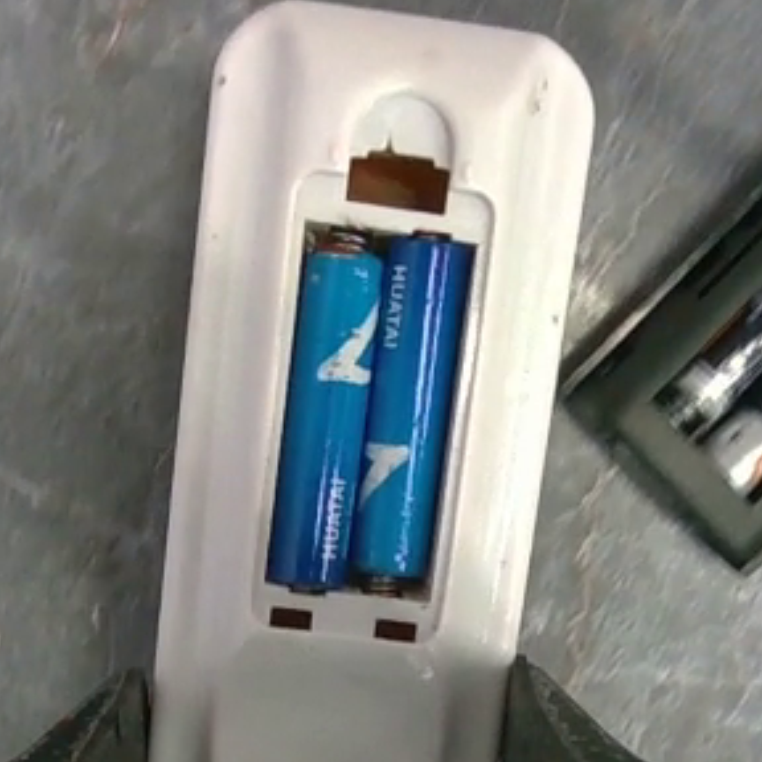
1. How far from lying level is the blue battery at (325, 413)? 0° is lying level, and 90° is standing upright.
4 degrees
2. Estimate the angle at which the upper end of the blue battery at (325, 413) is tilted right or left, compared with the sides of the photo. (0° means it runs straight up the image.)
6 degrees right
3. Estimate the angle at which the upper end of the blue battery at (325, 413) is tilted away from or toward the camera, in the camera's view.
0 degrees
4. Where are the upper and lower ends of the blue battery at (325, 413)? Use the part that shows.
(344, 230) and (306, 589)
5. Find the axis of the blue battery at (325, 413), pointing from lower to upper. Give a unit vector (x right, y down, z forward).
(0.11, -0.99, 0.04)
